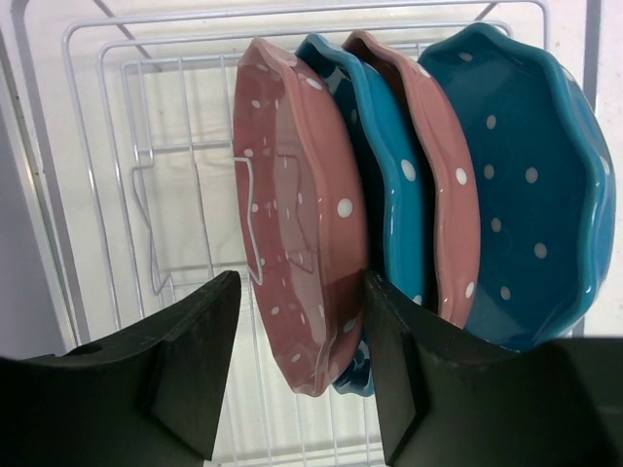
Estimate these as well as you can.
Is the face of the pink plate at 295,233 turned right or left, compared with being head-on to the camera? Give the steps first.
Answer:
Normal (right, down, forward): x=-0.93, y=0.17, z=-0.32
Result: Left
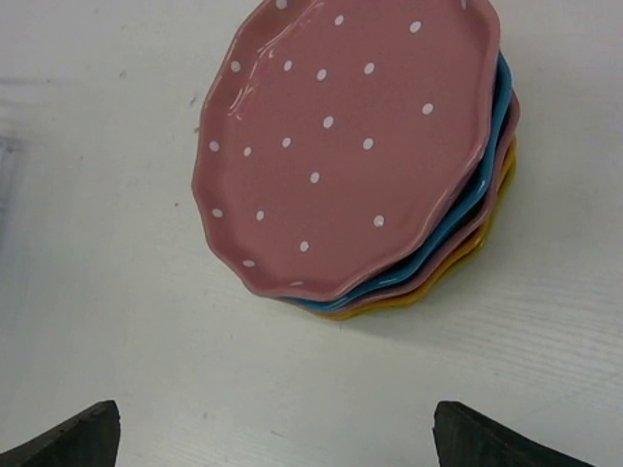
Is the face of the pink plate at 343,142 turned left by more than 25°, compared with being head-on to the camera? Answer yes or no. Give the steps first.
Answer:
Normal (right, down, forward): x=-0.57, y=-0.22, z=-0.79
Result: Yes
